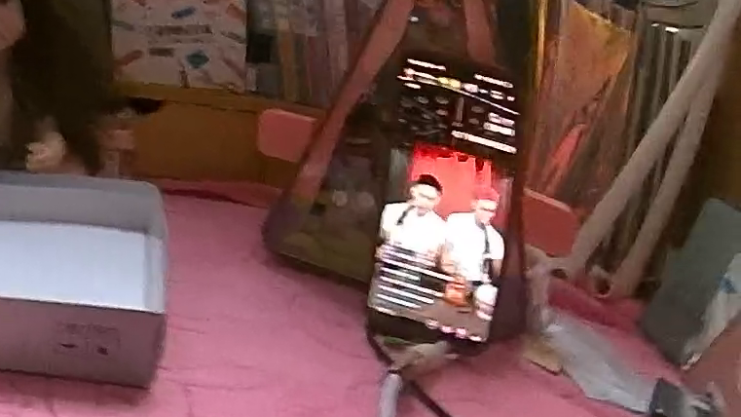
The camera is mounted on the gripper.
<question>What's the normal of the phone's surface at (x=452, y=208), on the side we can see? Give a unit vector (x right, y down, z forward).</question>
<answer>x=-0.08, y=-0.13, z=-0.99</answer>
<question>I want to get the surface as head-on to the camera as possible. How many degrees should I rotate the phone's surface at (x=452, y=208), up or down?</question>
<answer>Turn it down by 8 deg.</answer>
